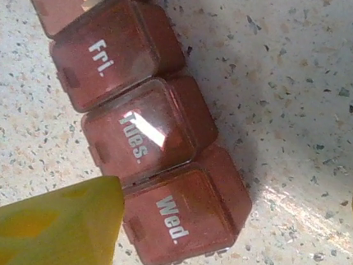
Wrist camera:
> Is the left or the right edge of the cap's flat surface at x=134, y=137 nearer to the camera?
the right edge
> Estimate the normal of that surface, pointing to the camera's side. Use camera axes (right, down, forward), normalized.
[-0.48, 0.26, -0.84]
